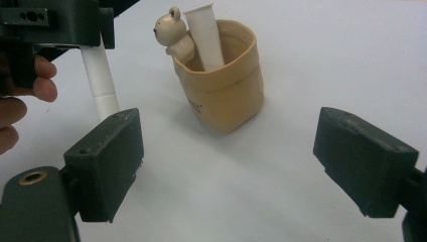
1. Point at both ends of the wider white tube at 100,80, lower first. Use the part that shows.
111,118 and 88,38
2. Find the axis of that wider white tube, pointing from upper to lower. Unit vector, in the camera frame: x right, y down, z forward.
(0.14, 0.94, 0.30)
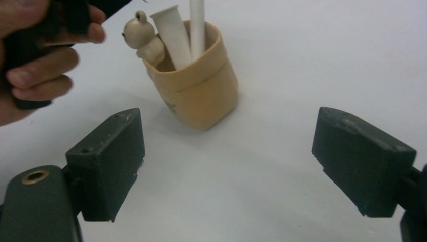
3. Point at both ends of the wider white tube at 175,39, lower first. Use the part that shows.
185,66 and 163,9
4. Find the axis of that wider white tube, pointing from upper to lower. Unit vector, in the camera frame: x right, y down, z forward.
(0.33, 0.86, 0.38)
